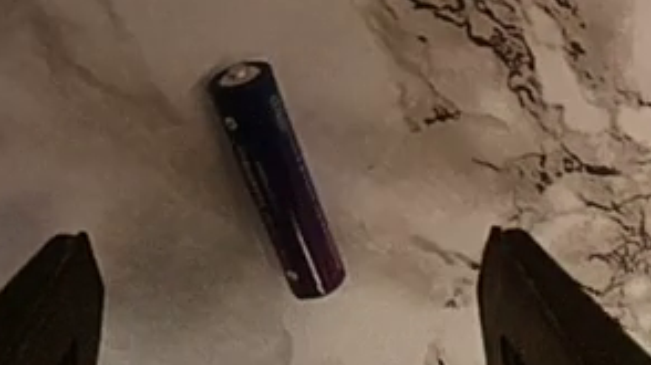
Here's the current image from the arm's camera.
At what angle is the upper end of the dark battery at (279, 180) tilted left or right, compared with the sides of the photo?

20 degrees left.

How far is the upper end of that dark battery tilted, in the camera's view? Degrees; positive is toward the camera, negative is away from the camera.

31

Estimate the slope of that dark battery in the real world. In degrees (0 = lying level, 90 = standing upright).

1 degree.

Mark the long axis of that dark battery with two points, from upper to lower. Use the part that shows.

(237, 63) and (322, 295)

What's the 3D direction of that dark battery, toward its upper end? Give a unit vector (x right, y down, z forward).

[-0.27, -0.81, -0.52]

